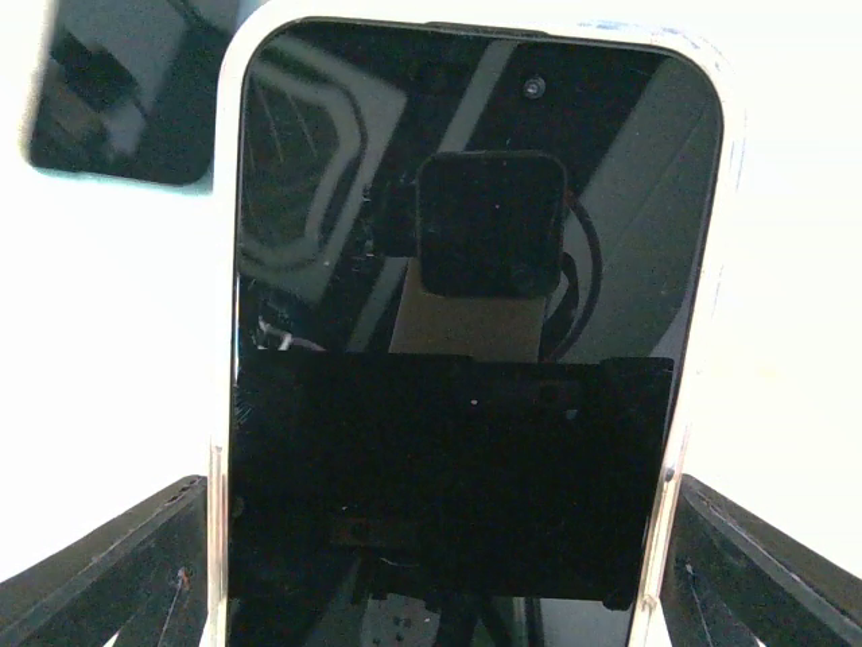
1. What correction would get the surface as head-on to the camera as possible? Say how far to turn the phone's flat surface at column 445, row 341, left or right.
Turn it 1 deg right.
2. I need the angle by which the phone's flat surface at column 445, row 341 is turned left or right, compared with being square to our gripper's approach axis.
2 deg left.
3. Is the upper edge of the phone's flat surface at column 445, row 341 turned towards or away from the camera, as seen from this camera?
Towards the camera.
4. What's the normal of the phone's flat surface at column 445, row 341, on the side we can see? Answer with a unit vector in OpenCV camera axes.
[-0.05, 0.12, -0.99]
